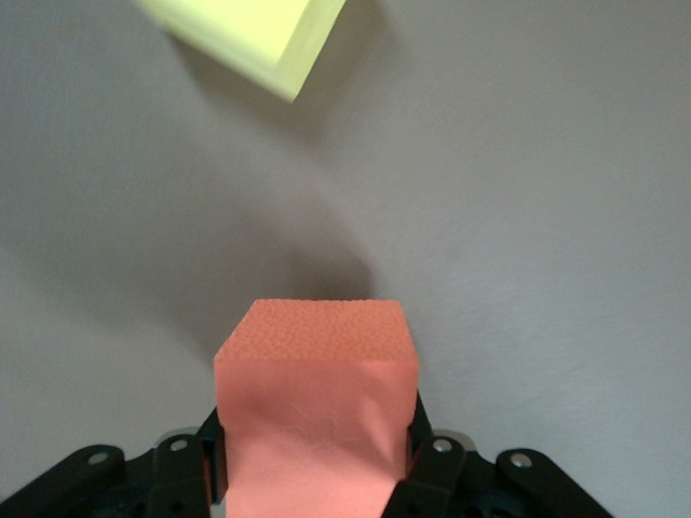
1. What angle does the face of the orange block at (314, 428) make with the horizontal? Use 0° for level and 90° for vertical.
1 degree
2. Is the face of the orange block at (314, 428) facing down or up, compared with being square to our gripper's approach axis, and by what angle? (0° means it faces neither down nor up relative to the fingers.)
down by 7 degrees
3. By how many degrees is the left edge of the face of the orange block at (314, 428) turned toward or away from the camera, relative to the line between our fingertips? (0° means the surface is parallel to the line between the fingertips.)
toward by 1 degree
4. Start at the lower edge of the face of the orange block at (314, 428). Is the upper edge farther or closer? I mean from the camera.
closer
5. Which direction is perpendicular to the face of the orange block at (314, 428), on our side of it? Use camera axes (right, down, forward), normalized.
x=0.01, y=0.20, z=-0.98
